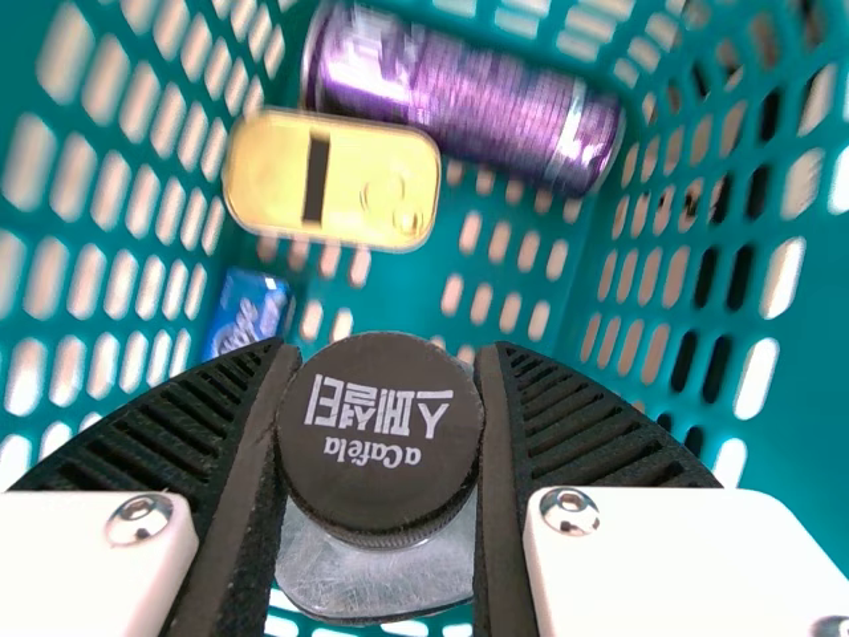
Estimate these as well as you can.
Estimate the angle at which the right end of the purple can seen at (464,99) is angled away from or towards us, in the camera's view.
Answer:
away by 2°
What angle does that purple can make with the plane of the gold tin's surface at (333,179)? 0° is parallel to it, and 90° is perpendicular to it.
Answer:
0°
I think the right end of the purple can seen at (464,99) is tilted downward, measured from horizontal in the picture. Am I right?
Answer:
yep
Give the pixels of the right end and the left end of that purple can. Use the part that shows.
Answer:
(614,156) and (307,40)
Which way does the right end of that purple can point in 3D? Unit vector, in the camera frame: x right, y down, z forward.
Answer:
[0.94, 0.32, 0.09]
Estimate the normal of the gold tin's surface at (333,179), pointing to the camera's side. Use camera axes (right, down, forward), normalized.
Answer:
[0.08, 0.07, -0.99]
